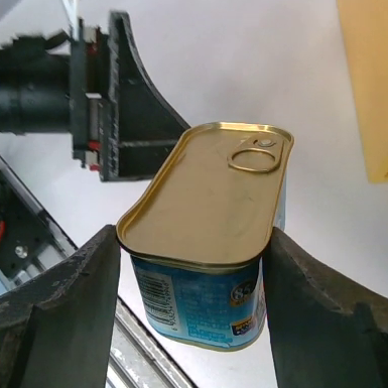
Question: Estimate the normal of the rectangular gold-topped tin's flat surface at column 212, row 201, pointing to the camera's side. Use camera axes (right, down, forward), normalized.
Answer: x=-0.08, y=-0.79, z=-0.61

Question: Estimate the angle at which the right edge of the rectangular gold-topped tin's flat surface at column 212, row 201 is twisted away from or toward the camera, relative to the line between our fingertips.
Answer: 5° toward

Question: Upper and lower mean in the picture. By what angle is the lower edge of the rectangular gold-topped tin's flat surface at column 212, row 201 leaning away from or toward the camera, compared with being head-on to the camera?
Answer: 51° toward

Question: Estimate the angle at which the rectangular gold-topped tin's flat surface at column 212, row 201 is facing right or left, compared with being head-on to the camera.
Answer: 5° left

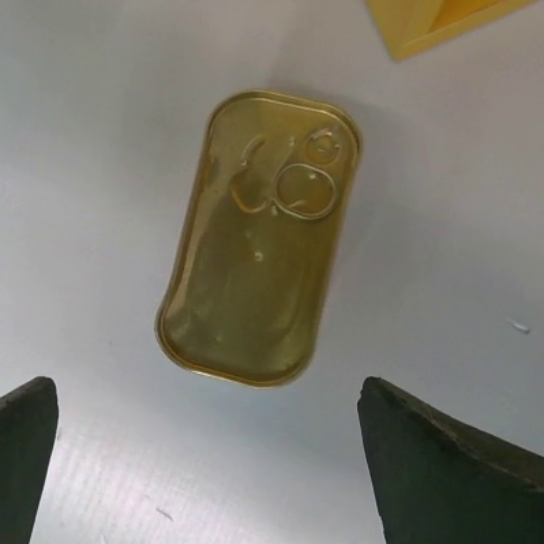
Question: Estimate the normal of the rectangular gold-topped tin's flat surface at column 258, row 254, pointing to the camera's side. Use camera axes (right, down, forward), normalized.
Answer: x=-0.01, y=-0.19, z=-0.98

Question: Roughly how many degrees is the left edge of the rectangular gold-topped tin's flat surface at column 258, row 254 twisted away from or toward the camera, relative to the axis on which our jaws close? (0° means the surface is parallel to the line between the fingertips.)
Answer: 7° away

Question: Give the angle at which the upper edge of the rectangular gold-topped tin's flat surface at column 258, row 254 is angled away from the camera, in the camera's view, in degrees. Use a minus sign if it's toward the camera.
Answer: 13

